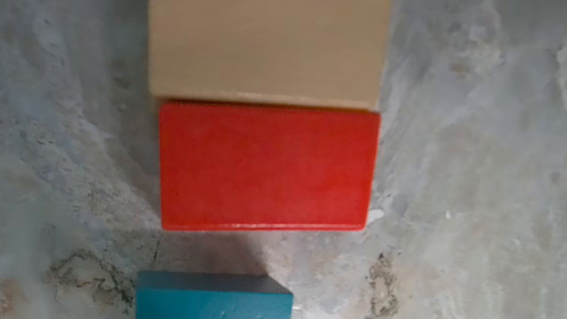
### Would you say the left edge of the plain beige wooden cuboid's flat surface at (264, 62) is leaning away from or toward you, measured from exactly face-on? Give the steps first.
Normal (right, down, forward): [0.30, -0.04, -0.95]
Result: Toward.

